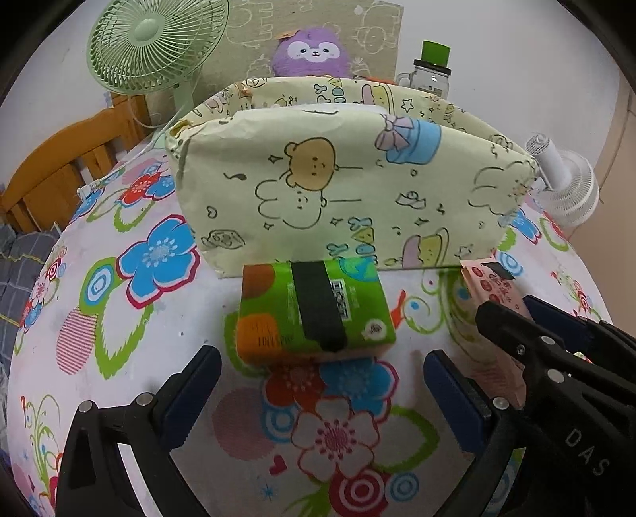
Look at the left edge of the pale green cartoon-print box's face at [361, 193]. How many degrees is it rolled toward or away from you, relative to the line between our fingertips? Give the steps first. Normal (right, down, forward): [0.11, 0.75, -0.66]
Line between the fingertips: [1.00, 0.01, 0.00]
Result: Toward me by 6 degrees
